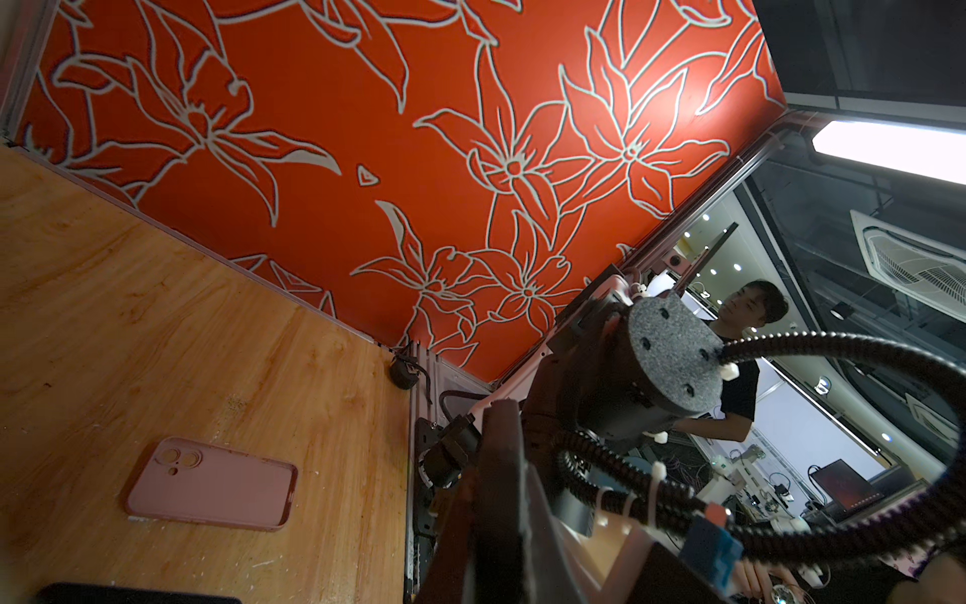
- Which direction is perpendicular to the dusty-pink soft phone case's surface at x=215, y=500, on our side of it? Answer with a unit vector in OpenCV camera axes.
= x=0.67, y=-0.66, z=-0.34
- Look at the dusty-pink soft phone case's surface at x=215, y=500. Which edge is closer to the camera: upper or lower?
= the lower edge
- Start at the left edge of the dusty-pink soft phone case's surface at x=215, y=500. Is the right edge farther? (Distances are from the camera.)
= yes
